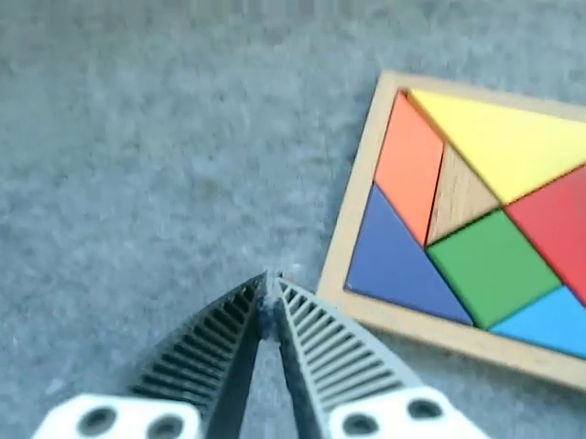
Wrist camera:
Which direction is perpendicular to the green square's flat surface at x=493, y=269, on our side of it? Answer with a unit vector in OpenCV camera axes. (-0.06, -0.40, -0.92)
